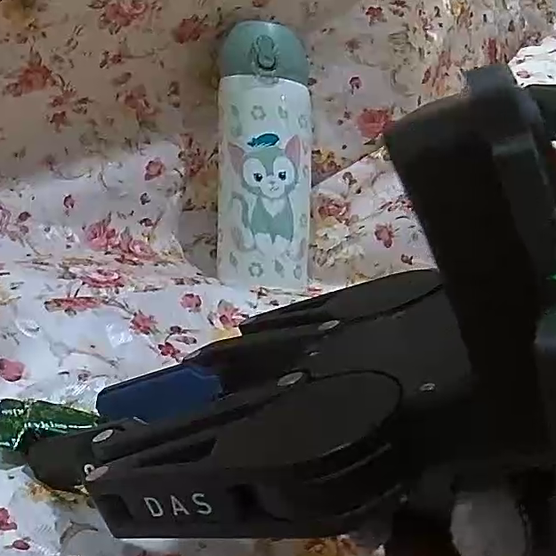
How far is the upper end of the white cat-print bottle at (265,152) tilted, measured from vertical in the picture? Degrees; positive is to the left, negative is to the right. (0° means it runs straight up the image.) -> 0
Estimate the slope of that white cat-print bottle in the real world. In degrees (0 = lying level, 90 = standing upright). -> 70 degrees.
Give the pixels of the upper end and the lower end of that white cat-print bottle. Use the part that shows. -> (261,19) and (260,287)
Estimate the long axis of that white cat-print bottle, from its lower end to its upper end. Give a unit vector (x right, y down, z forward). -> x=0.11, y=-0.99, z=-0.07
